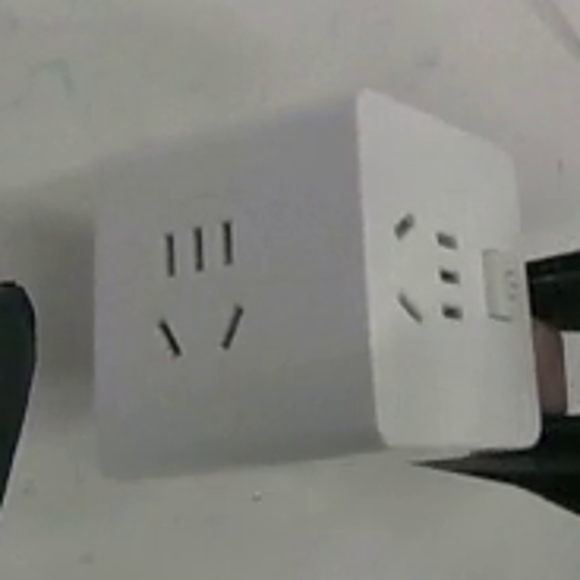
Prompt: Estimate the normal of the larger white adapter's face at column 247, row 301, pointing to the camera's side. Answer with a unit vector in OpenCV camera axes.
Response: (-0.55, -0.10, -0.83)

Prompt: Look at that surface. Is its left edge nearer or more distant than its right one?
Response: More distant.

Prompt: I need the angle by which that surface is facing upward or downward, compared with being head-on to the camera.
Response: 7 degrees up.

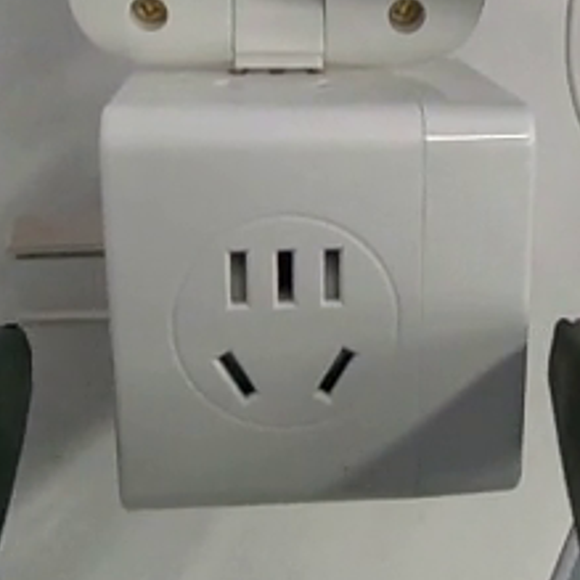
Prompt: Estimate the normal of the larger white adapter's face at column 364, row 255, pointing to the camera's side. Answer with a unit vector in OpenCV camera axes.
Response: (0.04, 0.28, -0.96)

